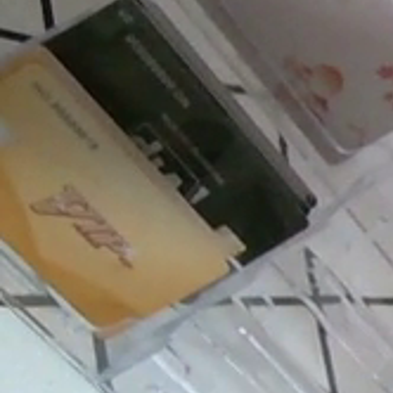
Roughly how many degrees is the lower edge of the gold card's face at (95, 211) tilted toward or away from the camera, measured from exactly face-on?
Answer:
26 degrees away
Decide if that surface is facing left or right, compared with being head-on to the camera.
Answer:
Left
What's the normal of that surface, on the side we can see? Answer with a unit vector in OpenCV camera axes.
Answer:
(-0.31, 0.40, -0.86)
